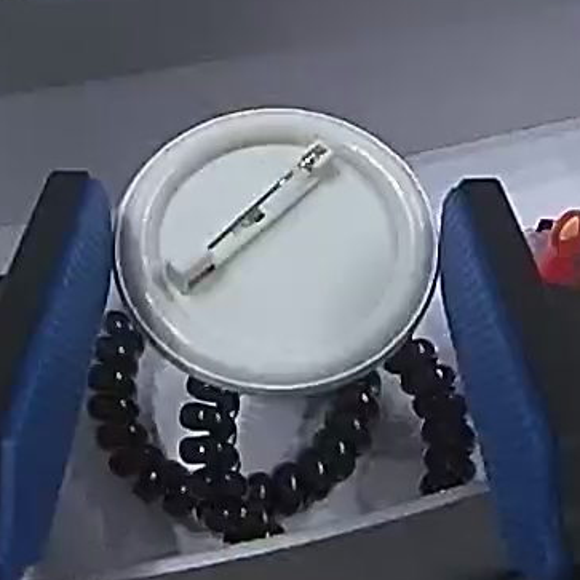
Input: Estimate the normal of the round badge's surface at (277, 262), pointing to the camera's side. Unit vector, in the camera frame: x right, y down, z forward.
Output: [0.03, -0.40, -0.92]
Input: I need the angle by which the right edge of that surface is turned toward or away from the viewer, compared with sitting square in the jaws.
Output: 0°.
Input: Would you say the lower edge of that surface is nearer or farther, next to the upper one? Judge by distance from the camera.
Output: Nearer.
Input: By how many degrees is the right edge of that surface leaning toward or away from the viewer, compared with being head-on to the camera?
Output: 1° away from the viewer.
